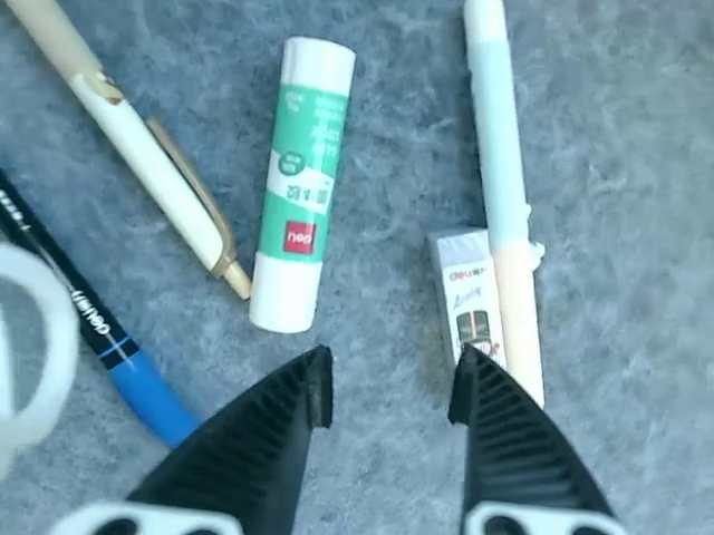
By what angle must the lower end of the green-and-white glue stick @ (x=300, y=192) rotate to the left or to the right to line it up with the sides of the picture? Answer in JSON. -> {"turn": "right", "degrees": 8}
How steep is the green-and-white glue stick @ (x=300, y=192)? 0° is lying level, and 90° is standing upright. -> 0 degrees
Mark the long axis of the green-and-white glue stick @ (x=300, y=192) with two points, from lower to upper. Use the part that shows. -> (x=280, y=332) and (x=321, y=39)
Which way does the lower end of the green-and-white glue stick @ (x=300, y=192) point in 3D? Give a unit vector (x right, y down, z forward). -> (-0.17, 0.96, 0.22)
